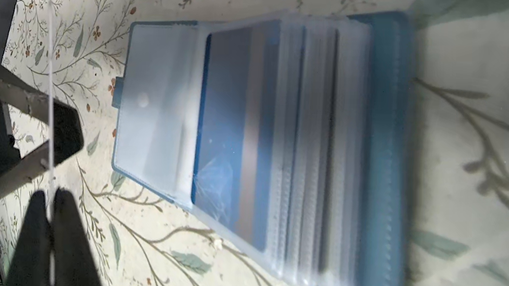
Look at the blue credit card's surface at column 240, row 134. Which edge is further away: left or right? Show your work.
Normal (right, down, forward): x=-0.76, y=-0.08, z=-0.64
Result: Left.
